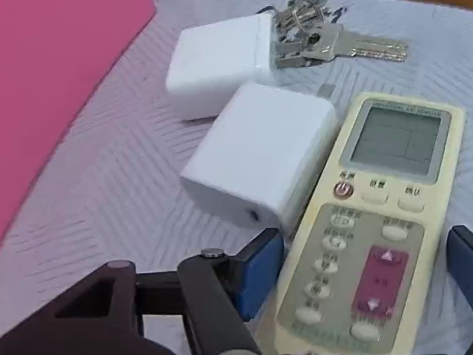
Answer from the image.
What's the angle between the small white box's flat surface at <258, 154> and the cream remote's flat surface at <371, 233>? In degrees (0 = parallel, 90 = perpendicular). 3°.
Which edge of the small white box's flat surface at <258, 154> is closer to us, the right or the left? The right edge.
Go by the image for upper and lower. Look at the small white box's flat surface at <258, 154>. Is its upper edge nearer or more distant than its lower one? More distant.
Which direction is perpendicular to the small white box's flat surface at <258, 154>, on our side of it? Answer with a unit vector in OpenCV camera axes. [-0.28, -0.53, -0.80]
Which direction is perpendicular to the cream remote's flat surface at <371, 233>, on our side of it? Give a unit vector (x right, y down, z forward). [-0.30, -0.57, -0.76]
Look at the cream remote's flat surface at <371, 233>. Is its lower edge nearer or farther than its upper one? Nearer.
